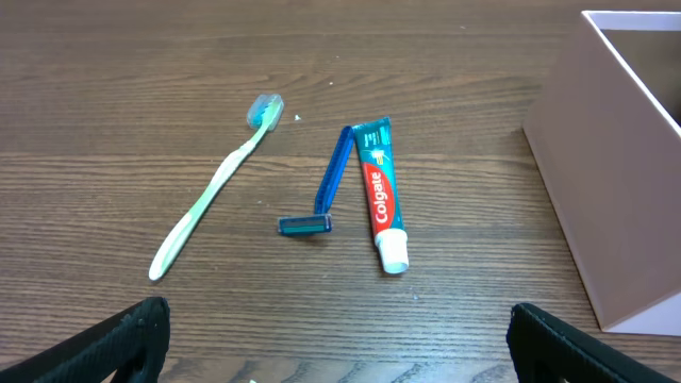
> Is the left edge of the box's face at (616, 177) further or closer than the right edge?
further
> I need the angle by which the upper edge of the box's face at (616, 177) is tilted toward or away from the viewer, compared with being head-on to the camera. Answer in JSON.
{"direction": "away", "degrees": 5}
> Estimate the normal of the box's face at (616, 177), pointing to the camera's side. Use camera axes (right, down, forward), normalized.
x=-1.00, y=-0.05, z=0.06
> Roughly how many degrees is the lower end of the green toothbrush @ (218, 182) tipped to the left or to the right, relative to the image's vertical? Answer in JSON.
{"direction": "left", "degrees": 37}
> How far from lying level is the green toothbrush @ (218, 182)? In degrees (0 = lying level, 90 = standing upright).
2°
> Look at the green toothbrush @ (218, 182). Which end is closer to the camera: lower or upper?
lower
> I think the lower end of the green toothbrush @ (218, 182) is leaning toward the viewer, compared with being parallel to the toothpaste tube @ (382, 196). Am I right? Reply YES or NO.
NO
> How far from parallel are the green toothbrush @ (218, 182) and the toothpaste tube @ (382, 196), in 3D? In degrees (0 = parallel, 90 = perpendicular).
25°
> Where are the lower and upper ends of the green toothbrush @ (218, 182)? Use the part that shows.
(147, 277) and (282, 97)
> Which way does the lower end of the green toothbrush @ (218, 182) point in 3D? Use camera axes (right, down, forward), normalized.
x=-0.36, y=0.75, z=-0.55
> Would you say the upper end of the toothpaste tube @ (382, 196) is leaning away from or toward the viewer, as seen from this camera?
away
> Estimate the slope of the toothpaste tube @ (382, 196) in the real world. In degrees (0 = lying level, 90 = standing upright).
1°
